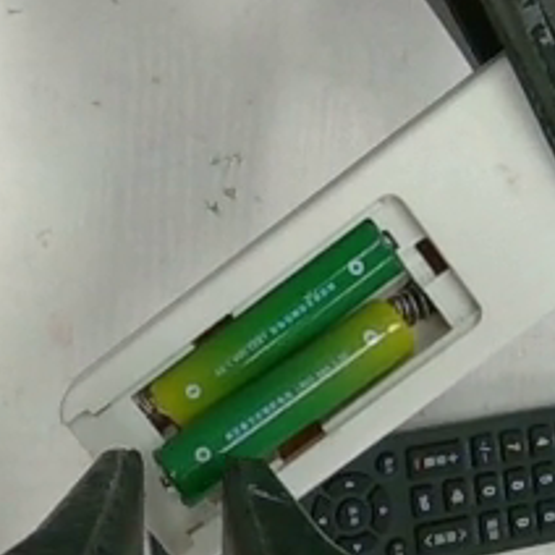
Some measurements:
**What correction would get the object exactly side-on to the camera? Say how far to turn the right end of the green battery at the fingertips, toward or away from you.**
Turn it 3° away from me

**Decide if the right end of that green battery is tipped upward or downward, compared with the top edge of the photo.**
Upward

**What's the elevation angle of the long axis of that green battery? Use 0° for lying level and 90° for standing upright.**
12°

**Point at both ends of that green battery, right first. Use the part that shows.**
(393, 243) and (155, 411)

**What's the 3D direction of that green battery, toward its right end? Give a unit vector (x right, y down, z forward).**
(0.81, -0.58, -0.03)

